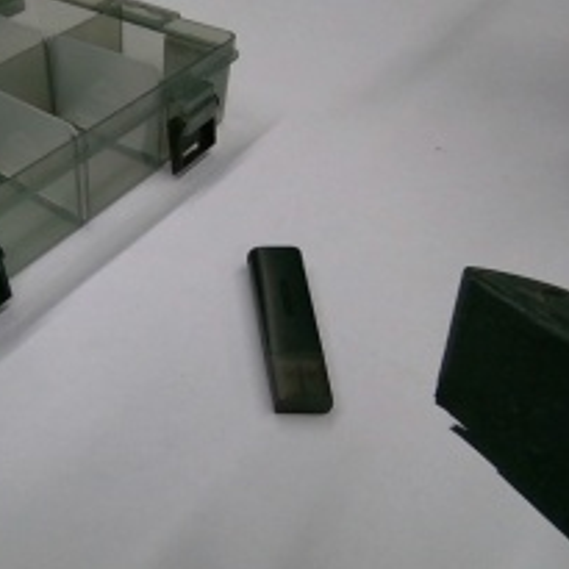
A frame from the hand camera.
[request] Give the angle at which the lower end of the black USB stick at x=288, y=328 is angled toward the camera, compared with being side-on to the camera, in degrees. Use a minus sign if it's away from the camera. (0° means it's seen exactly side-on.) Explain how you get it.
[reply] Ends: lower x=305, y=414; upper x=272, y=245
Axis, upper to lower (right, down, forward): [0.14, 0.75, -0.65]
Result: 37
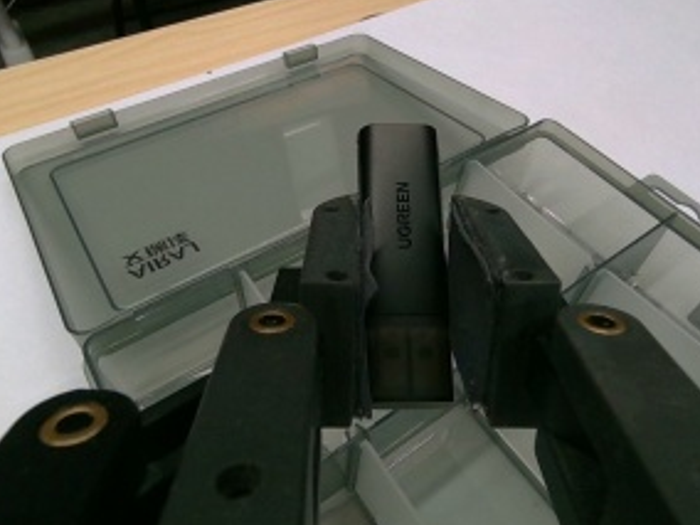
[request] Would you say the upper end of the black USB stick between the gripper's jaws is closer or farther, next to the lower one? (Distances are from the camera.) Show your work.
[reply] Ends: upper x=401, y=124; lower x=411, y=402
Axis, lower to upper (right, down, forward): [0.00, -0.96, 0.27]
Result: farther
